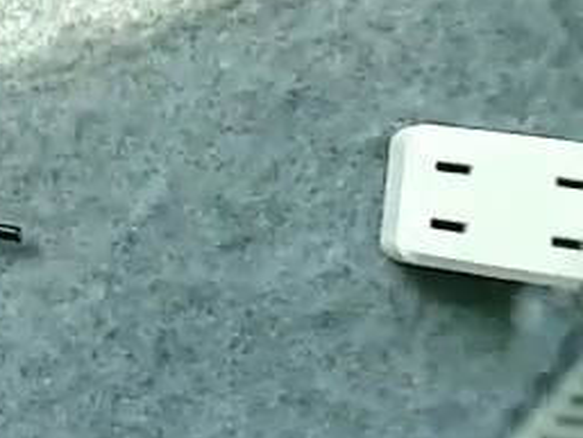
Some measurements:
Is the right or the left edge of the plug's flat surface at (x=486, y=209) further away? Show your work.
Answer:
Normal (right, down, forward): x=0.09, y=-0.01, z=-1.00
Result: the right edge
